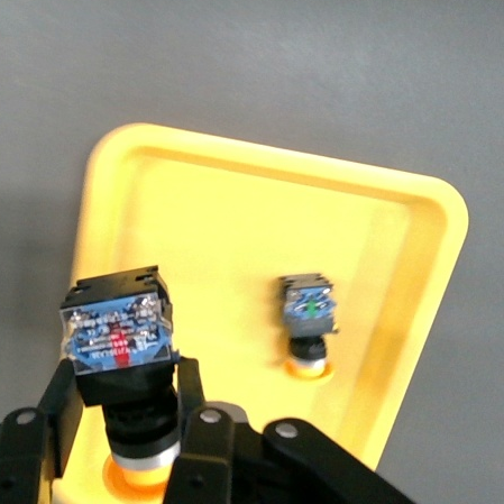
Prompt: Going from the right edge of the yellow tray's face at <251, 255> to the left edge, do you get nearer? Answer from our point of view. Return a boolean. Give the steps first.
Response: Normal (right, down, forward): x=0.20, y=0.30, z=-0.93
Result: True

